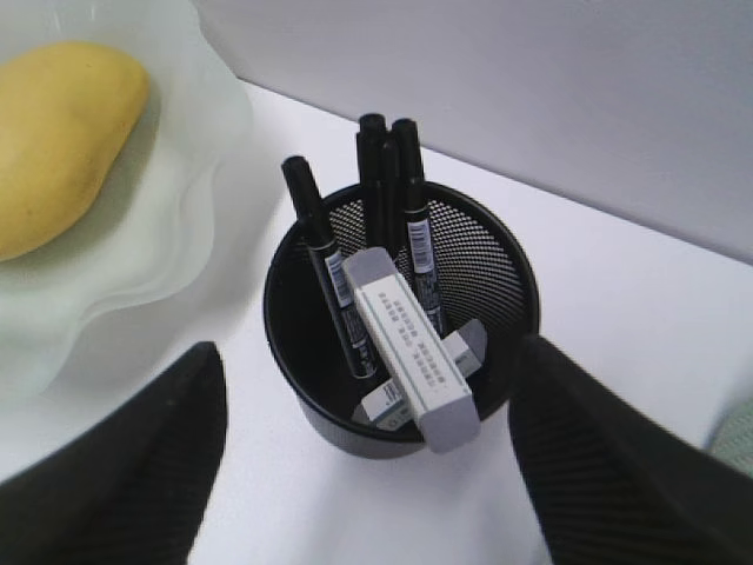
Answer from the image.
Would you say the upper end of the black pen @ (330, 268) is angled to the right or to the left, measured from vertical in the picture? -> Left.
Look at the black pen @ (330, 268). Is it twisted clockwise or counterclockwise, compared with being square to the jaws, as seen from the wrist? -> CCW.
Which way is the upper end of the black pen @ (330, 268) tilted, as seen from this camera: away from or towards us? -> Towards.
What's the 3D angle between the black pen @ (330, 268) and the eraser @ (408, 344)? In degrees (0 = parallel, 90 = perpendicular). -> 70°.
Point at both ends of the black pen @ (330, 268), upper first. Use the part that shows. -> (292, 156) and (368, 378)
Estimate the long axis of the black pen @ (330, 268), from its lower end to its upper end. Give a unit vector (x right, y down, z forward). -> x=-0.21, y=-0.75, z=-0.63
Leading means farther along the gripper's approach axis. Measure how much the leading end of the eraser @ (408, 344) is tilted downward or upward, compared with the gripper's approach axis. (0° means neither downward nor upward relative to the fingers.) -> Up by 29°.
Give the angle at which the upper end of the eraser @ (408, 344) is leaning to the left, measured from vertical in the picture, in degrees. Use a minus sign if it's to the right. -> 28
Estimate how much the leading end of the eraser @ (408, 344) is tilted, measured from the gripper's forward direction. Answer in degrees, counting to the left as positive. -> 26
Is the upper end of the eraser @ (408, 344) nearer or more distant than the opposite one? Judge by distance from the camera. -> More distant.
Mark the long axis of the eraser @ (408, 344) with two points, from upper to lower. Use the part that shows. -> (358, 251) and (462, 444)
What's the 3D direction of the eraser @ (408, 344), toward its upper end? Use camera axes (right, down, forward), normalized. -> x=-0.41, y=-0.76, z=0.51
